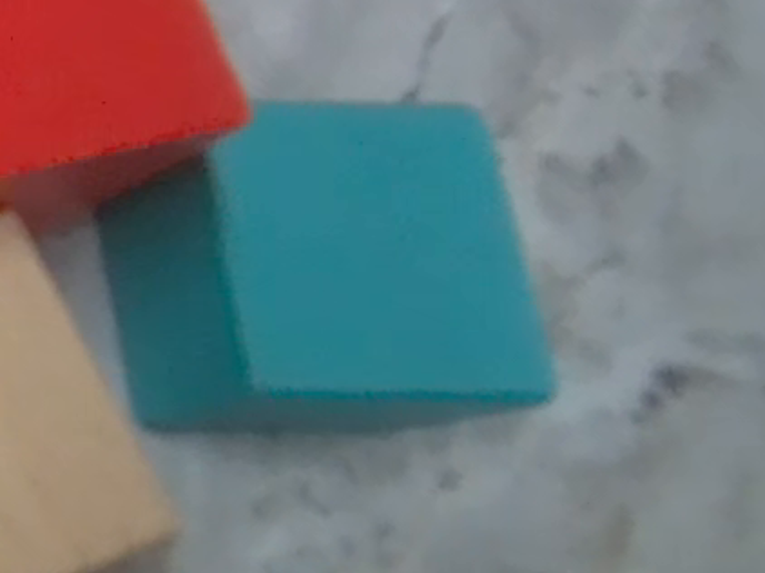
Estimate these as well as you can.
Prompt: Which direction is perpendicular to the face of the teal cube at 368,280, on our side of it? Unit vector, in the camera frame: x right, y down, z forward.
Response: x=0.70, y=-0.29, z=-0.66

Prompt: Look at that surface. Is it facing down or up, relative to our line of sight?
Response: Up

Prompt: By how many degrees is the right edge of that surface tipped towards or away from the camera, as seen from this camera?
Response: 46° away

